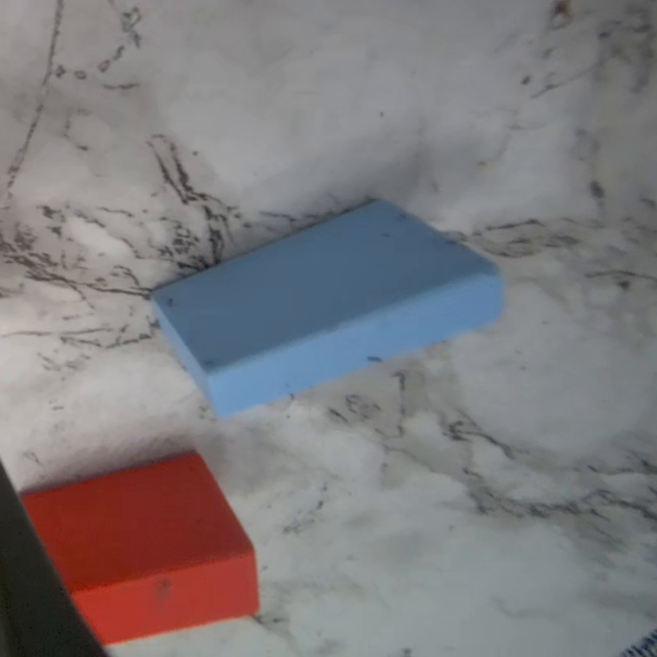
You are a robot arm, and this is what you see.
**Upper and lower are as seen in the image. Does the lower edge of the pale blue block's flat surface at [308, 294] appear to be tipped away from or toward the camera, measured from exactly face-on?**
Toward.

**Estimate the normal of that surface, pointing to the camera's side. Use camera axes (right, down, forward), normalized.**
x=-0.03, y=-0.65, z=-0.76

